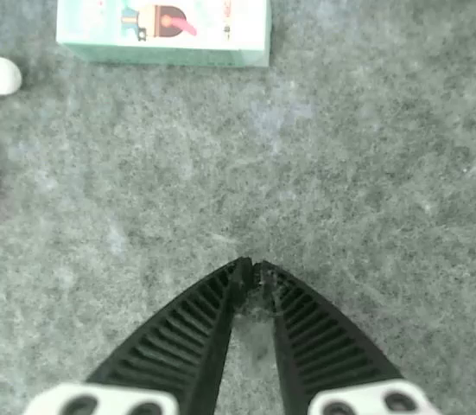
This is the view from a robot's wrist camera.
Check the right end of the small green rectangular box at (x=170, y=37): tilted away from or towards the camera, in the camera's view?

Towards the camera.

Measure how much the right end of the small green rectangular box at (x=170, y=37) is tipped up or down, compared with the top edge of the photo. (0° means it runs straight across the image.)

Down by 1°.

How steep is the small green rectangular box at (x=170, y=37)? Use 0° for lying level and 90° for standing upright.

1°.

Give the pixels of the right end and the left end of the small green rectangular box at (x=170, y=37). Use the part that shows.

(x=270, y=40) and (x=56, y=36)

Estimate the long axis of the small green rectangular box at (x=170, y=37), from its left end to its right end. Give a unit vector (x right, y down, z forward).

[0.99, 0.03, -0.15]

